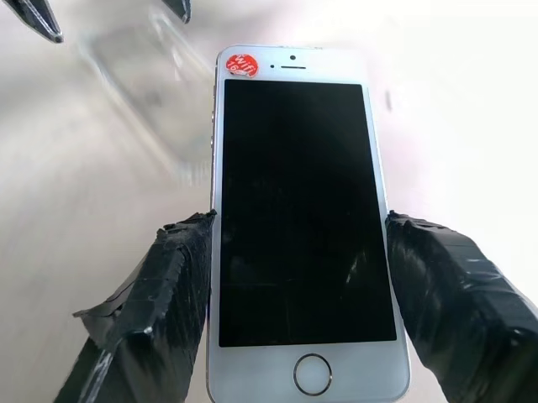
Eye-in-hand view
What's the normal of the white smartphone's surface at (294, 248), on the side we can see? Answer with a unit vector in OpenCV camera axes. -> [0.07, -0.36, -0.93]
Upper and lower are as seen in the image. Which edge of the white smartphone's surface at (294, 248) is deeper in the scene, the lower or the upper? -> upper
